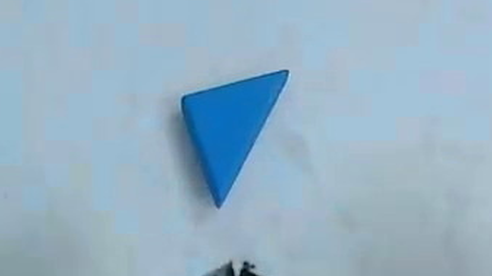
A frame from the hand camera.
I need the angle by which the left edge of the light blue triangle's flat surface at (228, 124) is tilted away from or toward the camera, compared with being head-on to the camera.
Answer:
toward the camera by 7°
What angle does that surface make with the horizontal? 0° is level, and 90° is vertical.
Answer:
2°
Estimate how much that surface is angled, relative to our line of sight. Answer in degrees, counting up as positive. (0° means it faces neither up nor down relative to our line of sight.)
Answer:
23
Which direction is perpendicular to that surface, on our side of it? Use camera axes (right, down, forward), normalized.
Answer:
x=0.14, y=-0.37, z=-0.92
